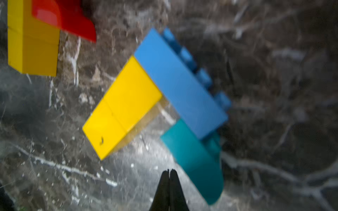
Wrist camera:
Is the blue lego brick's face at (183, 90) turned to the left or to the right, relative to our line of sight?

To the left.

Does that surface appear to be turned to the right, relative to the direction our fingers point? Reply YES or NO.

NO

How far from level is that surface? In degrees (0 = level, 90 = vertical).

4°.

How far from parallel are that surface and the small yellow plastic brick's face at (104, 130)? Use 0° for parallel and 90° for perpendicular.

5°.

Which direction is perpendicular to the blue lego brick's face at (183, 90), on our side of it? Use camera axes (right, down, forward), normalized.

x=-0.31, y=0.08, z=-0.95

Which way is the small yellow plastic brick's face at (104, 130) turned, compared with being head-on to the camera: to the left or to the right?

To the left.

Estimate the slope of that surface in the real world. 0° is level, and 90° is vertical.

1°.

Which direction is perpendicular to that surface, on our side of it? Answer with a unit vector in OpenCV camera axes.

x=-0.38, y=0.11, z=-0.92

